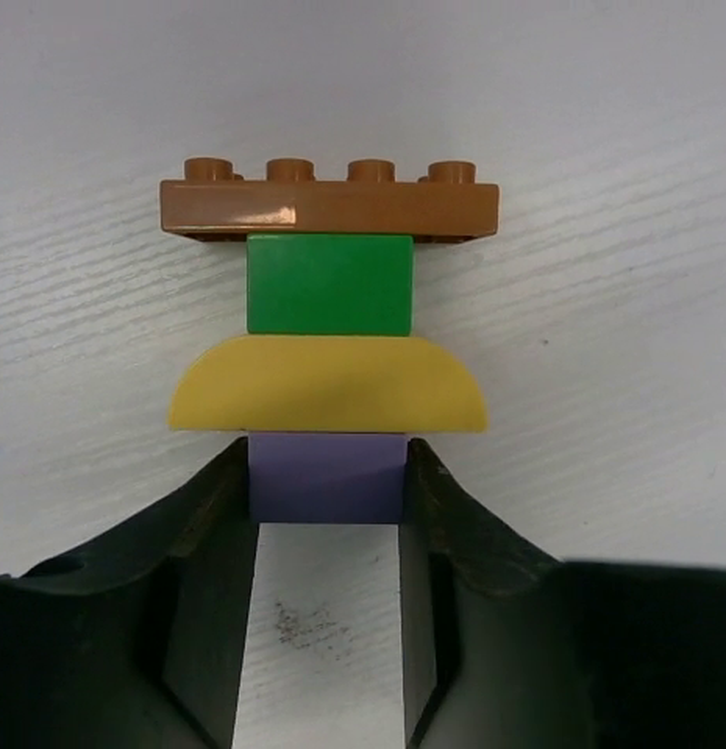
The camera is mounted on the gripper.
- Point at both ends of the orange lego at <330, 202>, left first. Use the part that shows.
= <160, 197> and <498, 208>
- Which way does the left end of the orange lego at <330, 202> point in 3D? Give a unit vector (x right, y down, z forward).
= [-1.00, -0.03, -0.04]
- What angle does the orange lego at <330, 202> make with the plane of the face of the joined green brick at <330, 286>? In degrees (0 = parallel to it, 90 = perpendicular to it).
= 0 deg
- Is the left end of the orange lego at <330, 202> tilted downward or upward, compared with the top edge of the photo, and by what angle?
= upward by 2 deg
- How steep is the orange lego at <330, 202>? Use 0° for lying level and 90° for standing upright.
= 2 deg
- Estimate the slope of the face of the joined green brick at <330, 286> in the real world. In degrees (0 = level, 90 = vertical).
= 4 deg
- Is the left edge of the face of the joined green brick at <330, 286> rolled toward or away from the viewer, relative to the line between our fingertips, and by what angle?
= toward the viewer by 1 deg
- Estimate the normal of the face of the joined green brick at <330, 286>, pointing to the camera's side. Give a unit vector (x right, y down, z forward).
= [0.04, 0.07, -1.00]
